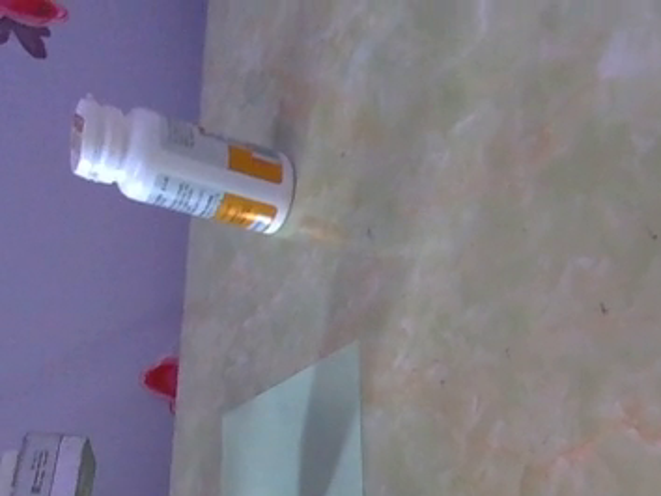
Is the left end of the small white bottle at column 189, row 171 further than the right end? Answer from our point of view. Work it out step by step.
Ends: left column 71, row 136; right column 291, row 200
Axis, right to left (right, down, forward): (-0.90, -0.20, -0.37)
Result: no

